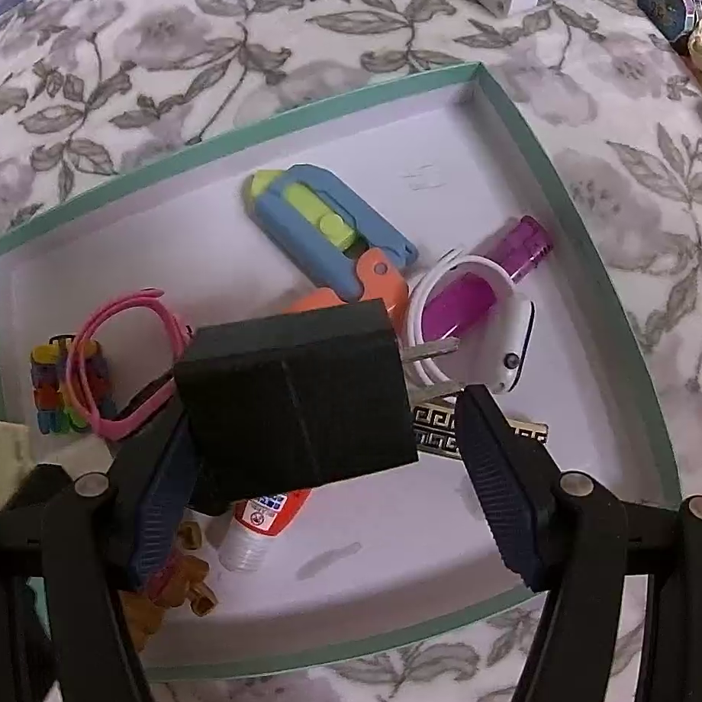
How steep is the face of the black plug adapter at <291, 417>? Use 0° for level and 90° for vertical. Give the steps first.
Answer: Normal (right, down, forward): (0.10, 0.21, -0.97)
Up: (-0.05, -0.15, -0.99)
Result: 23 degrees
